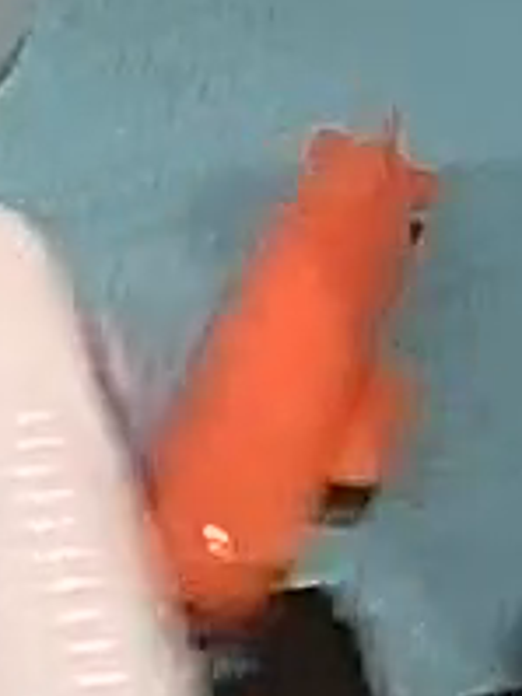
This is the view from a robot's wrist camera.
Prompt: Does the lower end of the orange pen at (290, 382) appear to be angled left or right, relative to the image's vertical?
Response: left

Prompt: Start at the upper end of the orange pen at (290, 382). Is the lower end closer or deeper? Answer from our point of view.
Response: closer

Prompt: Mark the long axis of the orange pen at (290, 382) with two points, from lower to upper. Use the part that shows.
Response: (192, 633) and (382, 130)

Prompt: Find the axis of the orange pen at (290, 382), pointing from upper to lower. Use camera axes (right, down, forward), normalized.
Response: x=-0.26, y=0.65, z=-0.72

